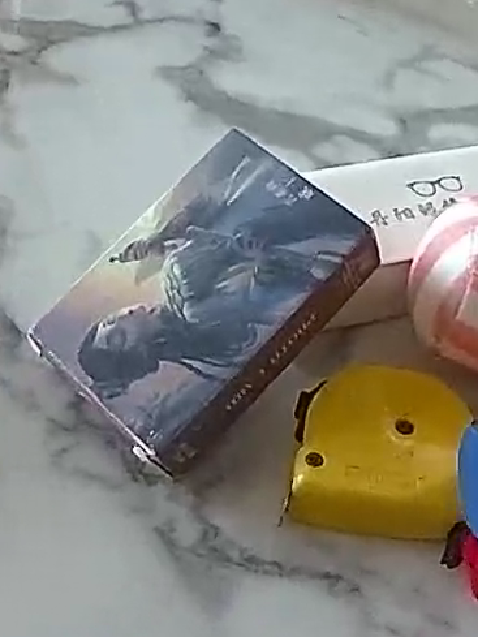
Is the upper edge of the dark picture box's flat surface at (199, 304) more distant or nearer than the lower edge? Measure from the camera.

More distant

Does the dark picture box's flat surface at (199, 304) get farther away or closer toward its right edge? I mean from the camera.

Closer

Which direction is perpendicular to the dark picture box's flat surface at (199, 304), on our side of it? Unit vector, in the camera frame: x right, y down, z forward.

[-0.22, -0.37, -0.90]

